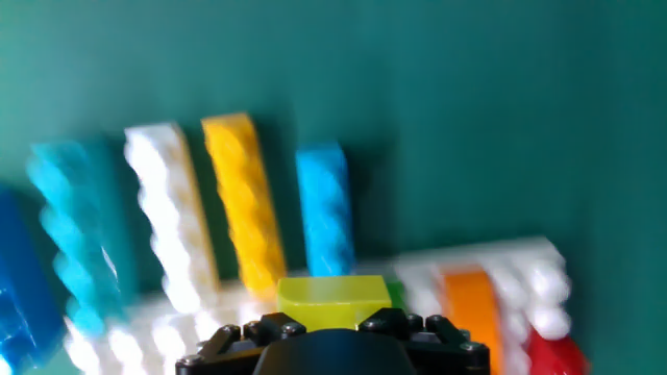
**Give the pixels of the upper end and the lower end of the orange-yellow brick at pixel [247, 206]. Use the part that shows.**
[225, 114] and [269, 298]

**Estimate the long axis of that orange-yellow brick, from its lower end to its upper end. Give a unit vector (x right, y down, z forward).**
(-0.17, -0.95, -0.26)

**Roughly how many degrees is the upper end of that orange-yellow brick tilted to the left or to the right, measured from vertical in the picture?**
14° left.

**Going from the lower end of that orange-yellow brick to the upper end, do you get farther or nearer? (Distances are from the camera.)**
Nearer.

